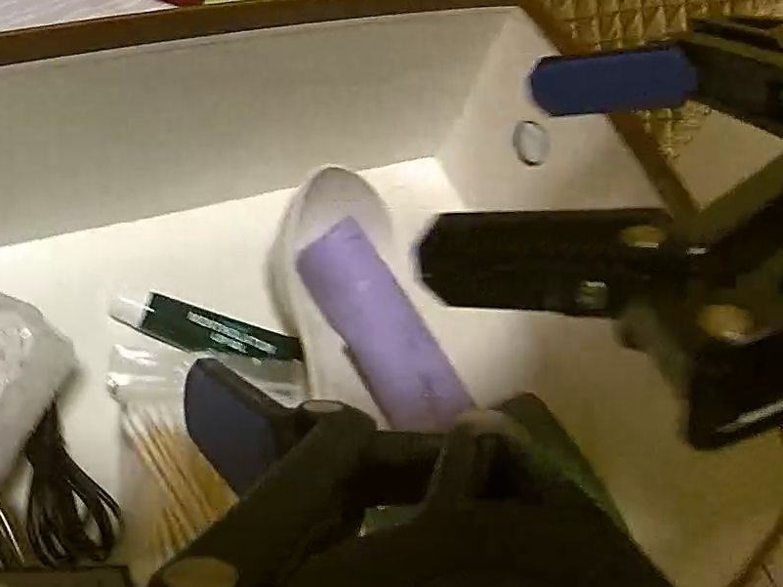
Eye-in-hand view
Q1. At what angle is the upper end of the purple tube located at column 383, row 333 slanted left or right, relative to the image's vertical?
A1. left by 32 degrees

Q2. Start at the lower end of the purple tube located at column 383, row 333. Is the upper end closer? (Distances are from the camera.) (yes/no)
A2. yes

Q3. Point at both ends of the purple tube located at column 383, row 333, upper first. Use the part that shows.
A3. column 319, row 235 and column 443, row 433

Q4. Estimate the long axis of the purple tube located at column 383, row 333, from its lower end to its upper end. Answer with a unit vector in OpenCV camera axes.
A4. (-0.56, -0.82, -0.12)

